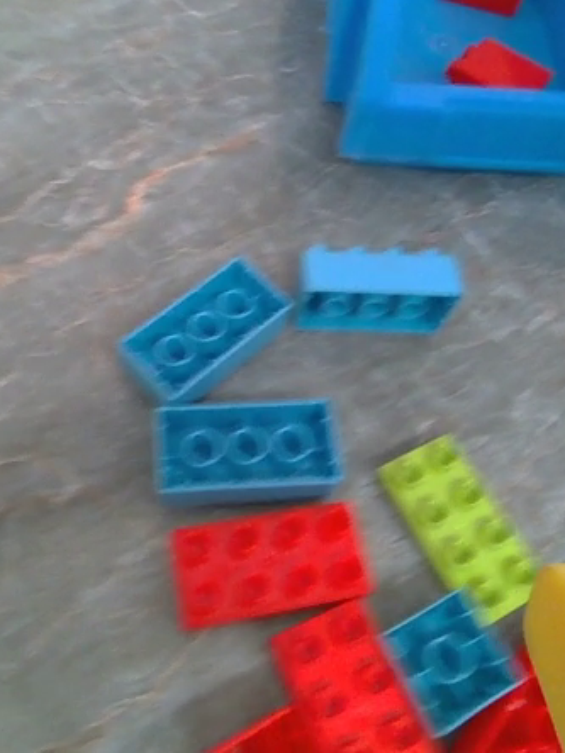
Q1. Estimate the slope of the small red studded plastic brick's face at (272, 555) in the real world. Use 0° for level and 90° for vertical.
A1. 3°

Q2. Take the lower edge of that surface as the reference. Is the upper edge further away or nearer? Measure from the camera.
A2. Further away

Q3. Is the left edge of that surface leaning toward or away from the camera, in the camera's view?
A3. Toward

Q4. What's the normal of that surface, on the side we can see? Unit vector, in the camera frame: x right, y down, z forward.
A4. (0.16, -0.40, -0.90)

